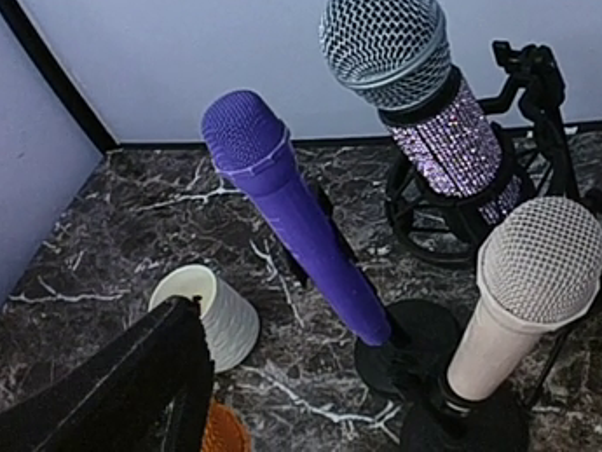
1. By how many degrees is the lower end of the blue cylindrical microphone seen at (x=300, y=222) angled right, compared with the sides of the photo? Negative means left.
34
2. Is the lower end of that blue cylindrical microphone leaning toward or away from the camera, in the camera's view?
away
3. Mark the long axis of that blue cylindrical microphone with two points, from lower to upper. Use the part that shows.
(x=387, y=341) and (x=220, y=97)
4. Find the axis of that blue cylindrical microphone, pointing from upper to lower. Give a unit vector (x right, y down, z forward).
x=0.43, y=0.64, z=0.64
